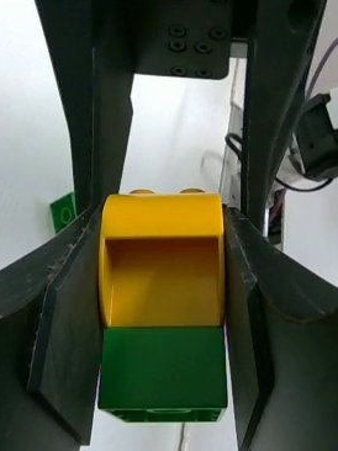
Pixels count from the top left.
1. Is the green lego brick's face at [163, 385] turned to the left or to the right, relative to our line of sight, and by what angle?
6° to the left.
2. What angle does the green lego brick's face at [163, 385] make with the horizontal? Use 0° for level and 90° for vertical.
53°.
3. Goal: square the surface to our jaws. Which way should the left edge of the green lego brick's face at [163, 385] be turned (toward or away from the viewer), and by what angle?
Turn it 3° toward the viewer.
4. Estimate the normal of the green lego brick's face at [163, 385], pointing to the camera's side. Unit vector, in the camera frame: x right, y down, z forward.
x=-0.09, y=-0.08, z=-0.99
